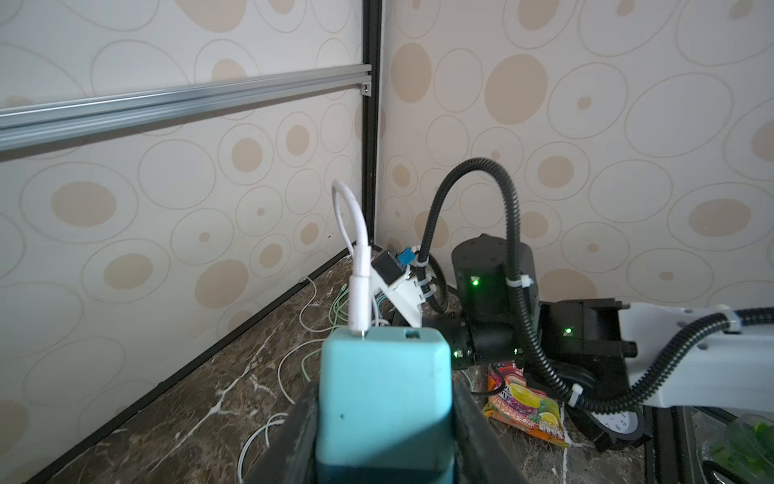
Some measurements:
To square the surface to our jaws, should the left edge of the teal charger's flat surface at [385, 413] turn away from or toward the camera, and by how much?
turn it toward the camera by 3°

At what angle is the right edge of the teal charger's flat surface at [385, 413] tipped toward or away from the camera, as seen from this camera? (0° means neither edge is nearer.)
toward the camera by 3°

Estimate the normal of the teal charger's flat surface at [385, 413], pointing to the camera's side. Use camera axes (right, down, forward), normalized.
x=-0.03, y=-0.14, z=-0.99

